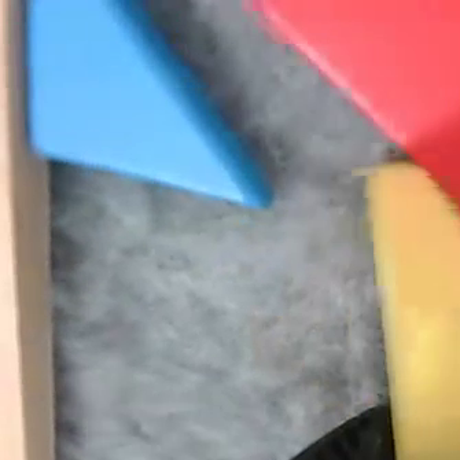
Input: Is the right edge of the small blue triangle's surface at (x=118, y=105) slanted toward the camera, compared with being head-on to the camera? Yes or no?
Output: yes
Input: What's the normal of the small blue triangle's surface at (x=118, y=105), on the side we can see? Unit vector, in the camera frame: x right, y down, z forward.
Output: (-0.38, 0.25, -0.89)
